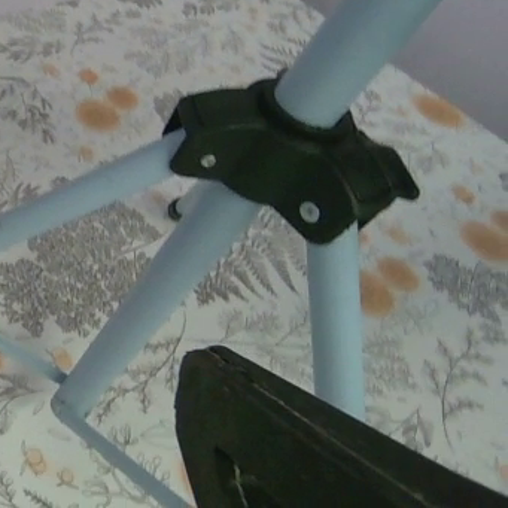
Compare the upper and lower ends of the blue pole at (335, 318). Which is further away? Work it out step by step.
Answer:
Ends: lower (340, 415); upper (330, 226)
Axis, upper to lower (right, down, forward): [0.04, 0.86, 0.50]
Result: Lower
